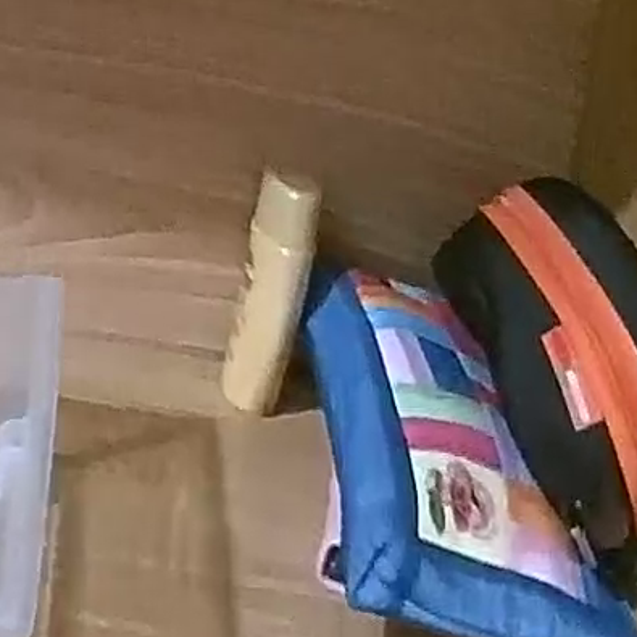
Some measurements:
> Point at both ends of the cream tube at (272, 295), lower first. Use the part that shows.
(244, 415) and (295, 174)
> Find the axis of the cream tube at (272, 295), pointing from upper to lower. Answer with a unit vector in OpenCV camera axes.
x=-0.26, y=0.87, z=0.42
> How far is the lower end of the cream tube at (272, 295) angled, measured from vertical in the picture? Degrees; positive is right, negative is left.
-12
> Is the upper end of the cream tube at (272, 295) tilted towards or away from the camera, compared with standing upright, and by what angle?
1° towards the camera
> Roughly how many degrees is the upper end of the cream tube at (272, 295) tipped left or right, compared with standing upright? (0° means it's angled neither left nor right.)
1° left
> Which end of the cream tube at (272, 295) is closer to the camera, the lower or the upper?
The upper end
